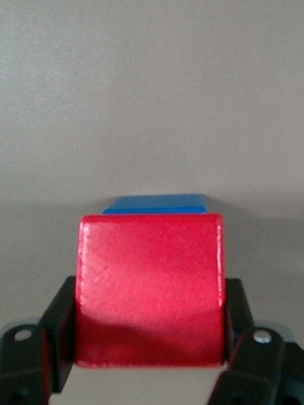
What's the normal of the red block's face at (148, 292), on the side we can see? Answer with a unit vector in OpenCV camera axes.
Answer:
x=-0.09, y=-0.11, z=-0.99
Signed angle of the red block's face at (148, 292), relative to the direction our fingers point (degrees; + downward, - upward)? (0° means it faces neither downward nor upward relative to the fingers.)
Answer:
-20
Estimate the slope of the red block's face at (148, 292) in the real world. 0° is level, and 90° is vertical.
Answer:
16 deg
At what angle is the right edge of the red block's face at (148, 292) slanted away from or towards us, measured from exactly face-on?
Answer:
5 deg towards us
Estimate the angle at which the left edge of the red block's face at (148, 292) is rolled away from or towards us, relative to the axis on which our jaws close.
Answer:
1 deg away from us
